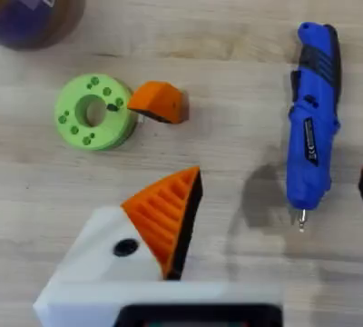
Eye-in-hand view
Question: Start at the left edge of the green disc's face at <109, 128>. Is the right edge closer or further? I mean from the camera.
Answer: Closer

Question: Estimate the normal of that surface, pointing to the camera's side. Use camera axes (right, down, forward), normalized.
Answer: [-0.32, -0.04, -0.95]

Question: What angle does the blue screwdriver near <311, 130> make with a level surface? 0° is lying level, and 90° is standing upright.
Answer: 3 deg

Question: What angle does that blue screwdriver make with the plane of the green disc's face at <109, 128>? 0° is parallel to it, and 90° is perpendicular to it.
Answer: 3 deg

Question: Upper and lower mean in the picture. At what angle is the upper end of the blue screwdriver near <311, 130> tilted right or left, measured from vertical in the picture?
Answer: 7 deg right

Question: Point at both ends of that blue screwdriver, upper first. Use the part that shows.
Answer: <324, 23> and <300, 231>

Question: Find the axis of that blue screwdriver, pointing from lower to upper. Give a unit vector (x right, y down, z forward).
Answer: [0.14, -0.99, 0.05]

